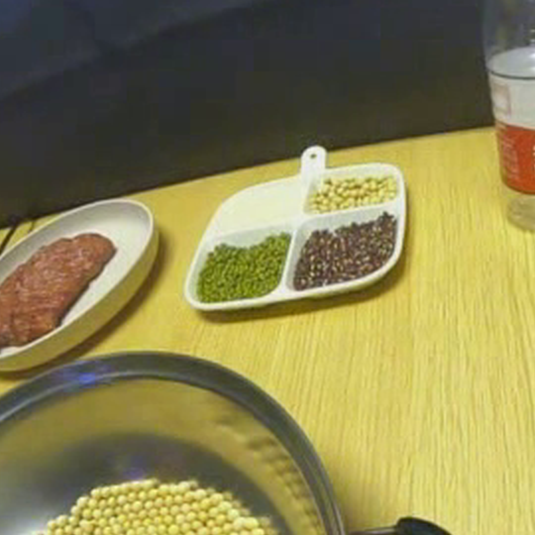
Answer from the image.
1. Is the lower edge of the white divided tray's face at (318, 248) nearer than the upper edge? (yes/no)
Yes.
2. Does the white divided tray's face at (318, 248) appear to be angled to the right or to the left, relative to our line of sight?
To the left.
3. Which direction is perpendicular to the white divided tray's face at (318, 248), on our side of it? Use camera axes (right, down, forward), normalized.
[-0.37, -0.73, -0.57]
